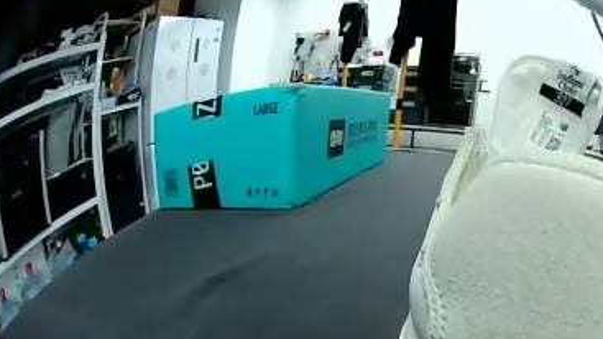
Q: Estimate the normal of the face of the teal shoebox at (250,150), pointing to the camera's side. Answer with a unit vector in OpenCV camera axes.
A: [-0.47, 0.20, -0.86]
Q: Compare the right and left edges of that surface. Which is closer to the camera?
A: right
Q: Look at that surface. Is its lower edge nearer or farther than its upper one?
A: farther
